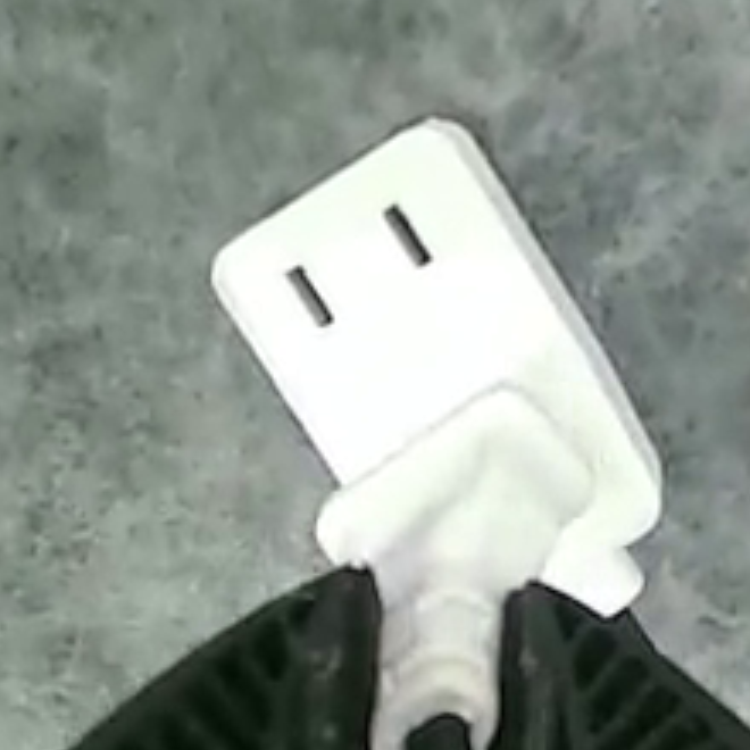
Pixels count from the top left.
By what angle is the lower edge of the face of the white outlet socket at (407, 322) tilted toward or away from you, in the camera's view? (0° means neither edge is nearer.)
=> 8° away from me
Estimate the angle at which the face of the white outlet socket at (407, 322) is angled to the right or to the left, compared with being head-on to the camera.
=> 7° to the left
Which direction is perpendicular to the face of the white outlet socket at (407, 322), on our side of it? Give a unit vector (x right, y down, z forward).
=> (-0.15, 0.16, -0.98)
